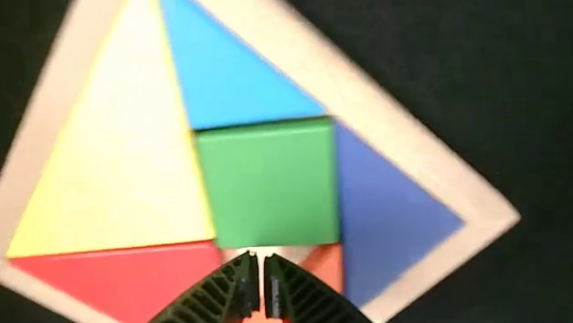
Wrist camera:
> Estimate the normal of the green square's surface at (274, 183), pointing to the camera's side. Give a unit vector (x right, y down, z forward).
x=-0.05, y=0.38, z=-0.92
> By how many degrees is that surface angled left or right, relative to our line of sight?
left by 5°
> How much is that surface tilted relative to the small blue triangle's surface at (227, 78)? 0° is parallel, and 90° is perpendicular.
1°
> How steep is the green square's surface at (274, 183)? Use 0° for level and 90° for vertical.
1°
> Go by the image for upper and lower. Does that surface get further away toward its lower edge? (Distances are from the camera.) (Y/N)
Y
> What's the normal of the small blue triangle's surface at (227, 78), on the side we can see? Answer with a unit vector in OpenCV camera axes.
x=-0.05, y=0.38, z=-0.92
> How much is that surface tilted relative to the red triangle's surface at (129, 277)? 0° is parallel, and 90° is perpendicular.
2°
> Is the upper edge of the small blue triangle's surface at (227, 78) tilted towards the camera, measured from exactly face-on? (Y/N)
Y
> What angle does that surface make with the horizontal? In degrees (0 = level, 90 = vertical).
1°
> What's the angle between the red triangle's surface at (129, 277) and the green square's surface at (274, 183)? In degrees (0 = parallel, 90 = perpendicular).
2°
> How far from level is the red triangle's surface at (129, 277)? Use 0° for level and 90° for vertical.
2°
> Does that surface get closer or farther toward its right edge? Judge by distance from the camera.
closer
